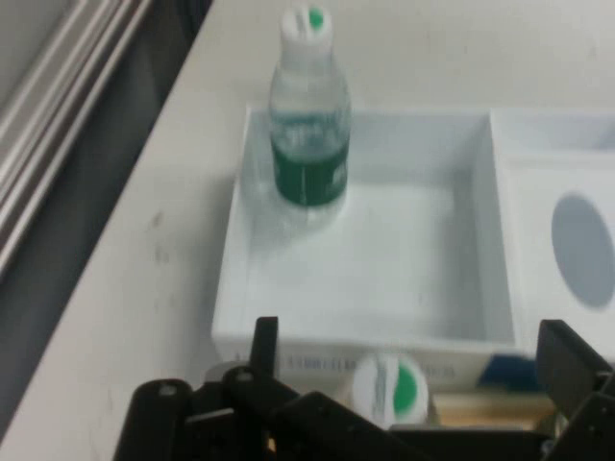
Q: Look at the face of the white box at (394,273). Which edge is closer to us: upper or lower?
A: The lower edge
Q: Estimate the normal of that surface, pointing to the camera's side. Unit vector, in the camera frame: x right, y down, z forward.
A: x=-0.06, y=-0.52, z=-0.85
